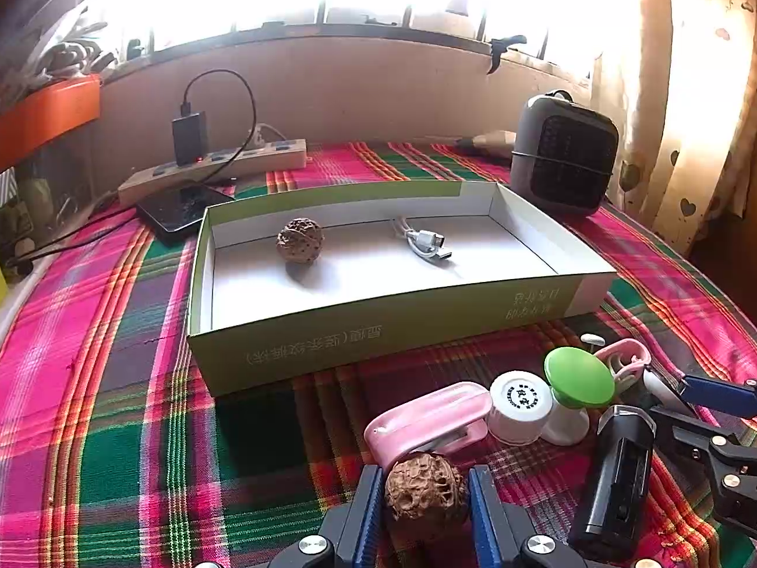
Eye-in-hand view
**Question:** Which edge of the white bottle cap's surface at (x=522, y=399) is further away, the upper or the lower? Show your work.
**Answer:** Normal (right, down, forward): [-0.10, -0.81, -0.57]
Result: The upper edge.

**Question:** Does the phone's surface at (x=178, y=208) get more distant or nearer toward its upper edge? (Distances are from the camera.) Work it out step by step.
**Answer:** Normal (right, down, forward): [0.06, -0.82, -0.57]
Result: More distant.

